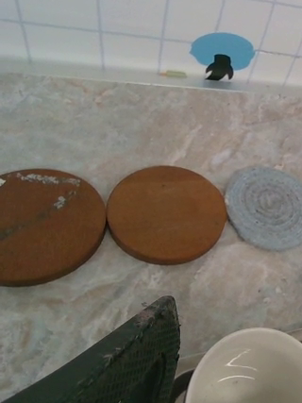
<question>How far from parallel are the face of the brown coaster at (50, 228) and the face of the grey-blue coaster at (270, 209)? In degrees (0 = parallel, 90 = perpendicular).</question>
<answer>1 degree</answer>
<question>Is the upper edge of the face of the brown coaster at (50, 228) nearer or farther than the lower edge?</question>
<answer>Farther</answer>
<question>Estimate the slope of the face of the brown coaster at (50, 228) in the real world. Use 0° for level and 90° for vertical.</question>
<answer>1 degree</answer>
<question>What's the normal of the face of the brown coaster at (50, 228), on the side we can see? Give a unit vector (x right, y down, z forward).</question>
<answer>(0.04, -0.57, -0.82)</answer>
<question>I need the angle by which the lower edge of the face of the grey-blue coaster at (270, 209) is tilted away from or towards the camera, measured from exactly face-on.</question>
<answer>Towards by 36 degrees</answer>
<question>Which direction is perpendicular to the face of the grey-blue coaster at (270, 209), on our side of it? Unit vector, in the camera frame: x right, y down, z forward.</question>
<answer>(0.04, -0.58, -0.82)</answer>
